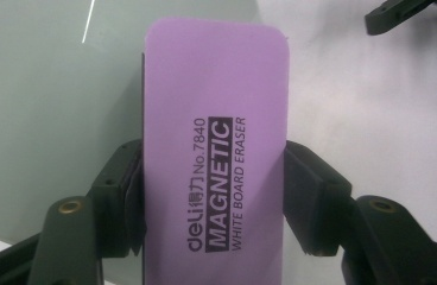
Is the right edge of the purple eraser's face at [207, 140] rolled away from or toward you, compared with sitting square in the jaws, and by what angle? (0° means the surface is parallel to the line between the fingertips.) away by 8 degrees
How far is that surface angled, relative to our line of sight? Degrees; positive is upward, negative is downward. 1
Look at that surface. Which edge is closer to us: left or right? left
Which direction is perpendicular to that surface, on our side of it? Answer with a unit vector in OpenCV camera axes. [0.26, -0.01, -0.97]
